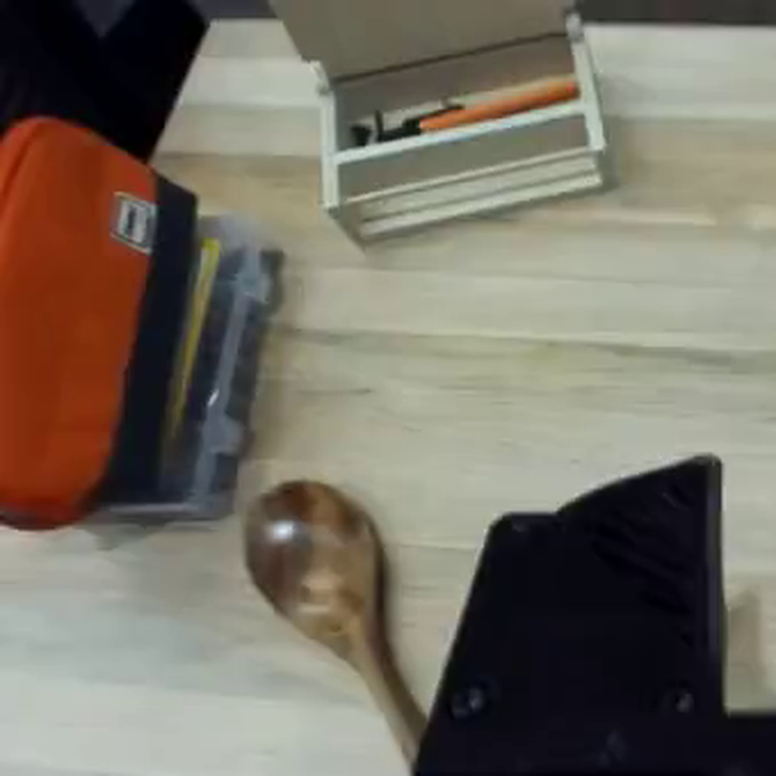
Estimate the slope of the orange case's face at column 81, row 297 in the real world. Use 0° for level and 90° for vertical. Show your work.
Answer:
Normal (right, down, forward): (0.74, -0.13, -0.66)
Up: (-0.40, -0.44, -0.80)
Result: 73 degrees
